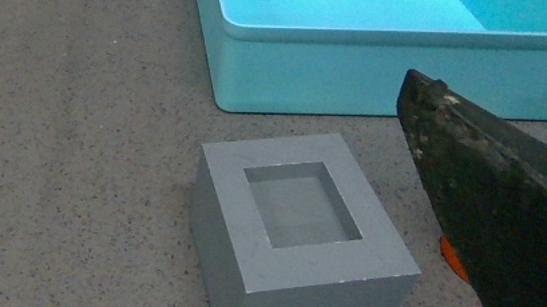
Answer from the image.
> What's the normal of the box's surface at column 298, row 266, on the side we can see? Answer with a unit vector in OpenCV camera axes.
[0.22, -0.64, -0.74]
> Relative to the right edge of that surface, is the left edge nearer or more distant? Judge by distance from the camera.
Nearer.
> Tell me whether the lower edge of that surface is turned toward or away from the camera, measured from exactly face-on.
Toward.
